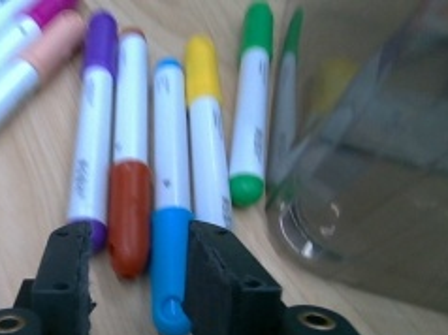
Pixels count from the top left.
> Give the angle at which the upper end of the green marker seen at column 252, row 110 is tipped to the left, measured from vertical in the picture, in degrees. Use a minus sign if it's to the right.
-4
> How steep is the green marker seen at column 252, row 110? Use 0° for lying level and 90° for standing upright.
1°
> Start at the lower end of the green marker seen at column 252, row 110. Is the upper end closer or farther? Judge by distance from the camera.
farther
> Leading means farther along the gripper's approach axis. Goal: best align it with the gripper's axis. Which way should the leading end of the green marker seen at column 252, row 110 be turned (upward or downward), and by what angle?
turn it downward by 42°
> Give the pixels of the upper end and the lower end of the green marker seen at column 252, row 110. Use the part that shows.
column 259, row 2 and column 244, row 206
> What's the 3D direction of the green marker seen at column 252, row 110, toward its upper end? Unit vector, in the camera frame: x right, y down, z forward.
[0.07, -0.76, 0.64]
